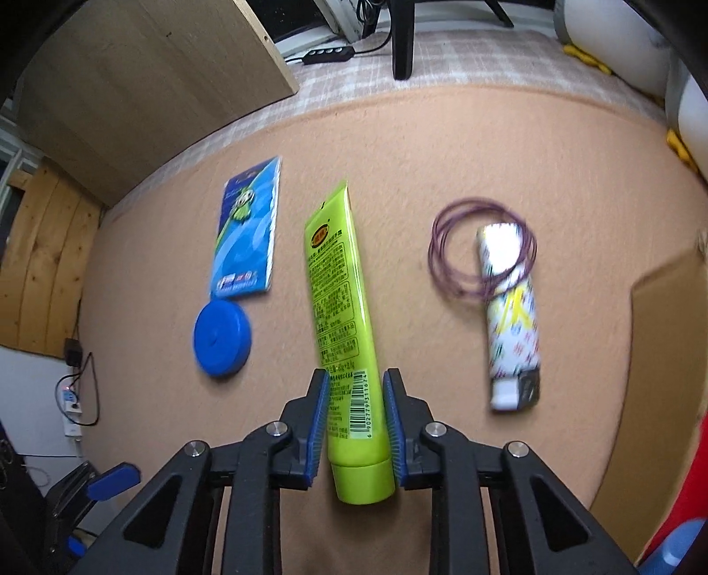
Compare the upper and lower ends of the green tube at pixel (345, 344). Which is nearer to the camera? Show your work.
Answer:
Ends: upper (324, 183); lower (370, 503)
Axis, lower to upper (right, down, forward): x=-0.14, y=-0.92, z=0.37
Result: the lower end
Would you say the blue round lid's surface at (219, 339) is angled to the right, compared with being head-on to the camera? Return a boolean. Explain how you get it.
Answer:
Normal (right, down, forward): x=-0.32, y=-0.25, z=-0.91
Result: false
